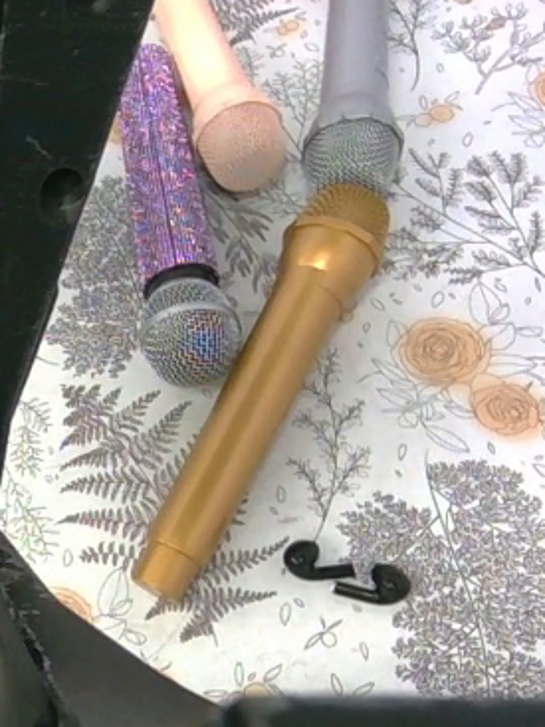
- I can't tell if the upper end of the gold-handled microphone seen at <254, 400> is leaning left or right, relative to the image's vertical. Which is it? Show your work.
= Ends: upper <367, 189>; lower <150, 591>
Result: Right.
